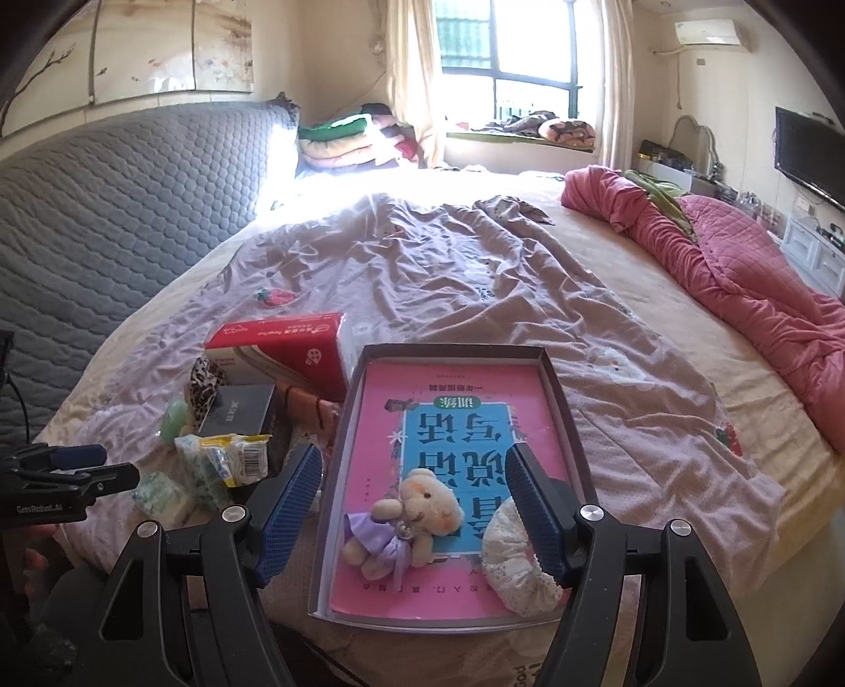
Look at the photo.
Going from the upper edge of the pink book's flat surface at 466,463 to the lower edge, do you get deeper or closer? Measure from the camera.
closer

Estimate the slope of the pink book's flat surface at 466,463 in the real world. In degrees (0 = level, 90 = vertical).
1 deg

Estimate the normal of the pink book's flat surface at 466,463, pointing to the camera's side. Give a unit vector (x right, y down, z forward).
(-0.01, -0.79, -0.61)

